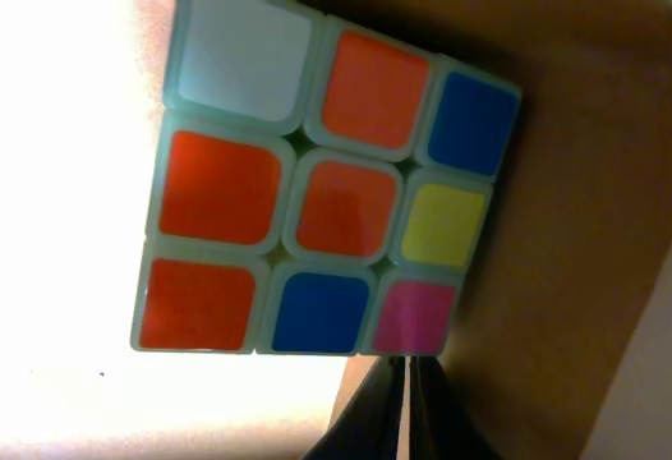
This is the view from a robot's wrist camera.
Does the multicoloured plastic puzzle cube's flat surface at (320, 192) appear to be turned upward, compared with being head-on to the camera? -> nope
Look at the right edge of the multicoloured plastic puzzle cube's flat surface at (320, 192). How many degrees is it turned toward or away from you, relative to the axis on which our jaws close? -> 22° away
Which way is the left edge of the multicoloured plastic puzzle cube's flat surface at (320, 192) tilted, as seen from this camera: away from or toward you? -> toward
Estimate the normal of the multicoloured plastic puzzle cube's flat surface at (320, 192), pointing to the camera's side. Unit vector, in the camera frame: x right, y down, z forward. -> (0.22, 0.30, -0.93)
